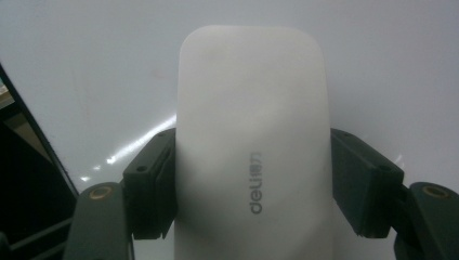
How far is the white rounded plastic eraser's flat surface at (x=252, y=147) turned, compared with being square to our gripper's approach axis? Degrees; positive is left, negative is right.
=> -3
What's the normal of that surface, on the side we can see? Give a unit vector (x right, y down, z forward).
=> (0.04, -0.18, -0.98)
